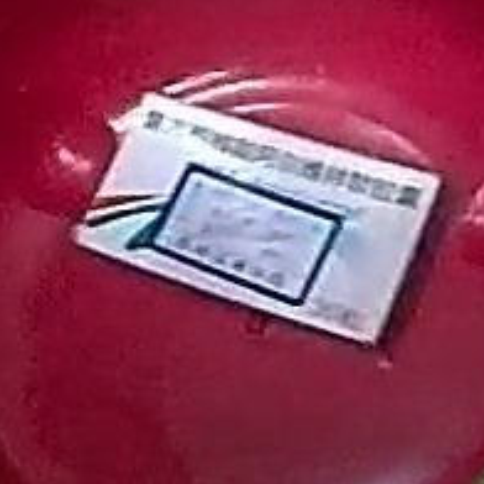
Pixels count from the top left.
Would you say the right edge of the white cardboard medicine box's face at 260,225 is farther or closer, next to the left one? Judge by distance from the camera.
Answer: closer
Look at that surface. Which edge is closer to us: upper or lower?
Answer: the lower edge
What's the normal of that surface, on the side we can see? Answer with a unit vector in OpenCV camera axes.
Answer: [-0.21, -0.21, -0.95]
